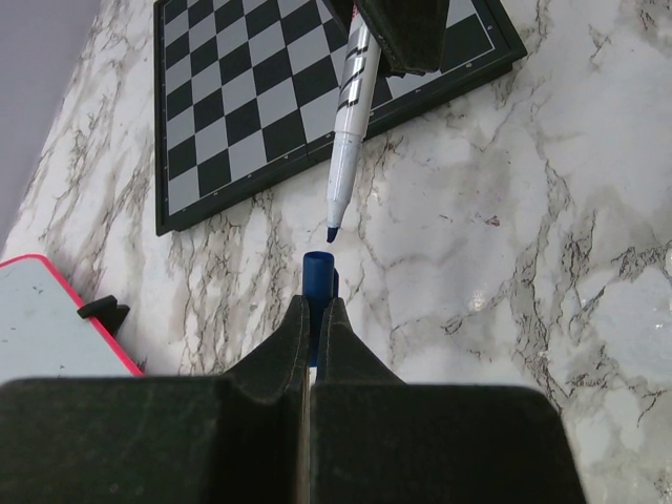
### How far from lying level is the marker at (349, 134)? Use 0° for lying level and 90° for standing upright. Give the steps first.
Ends: upper (370, 10); lower (331, 242)
Axis, lower to upper (right, down, forward): [0.17, -0.96, -0.22]
Up: [-0.45, -0.29, -0.84]
Result: 23°

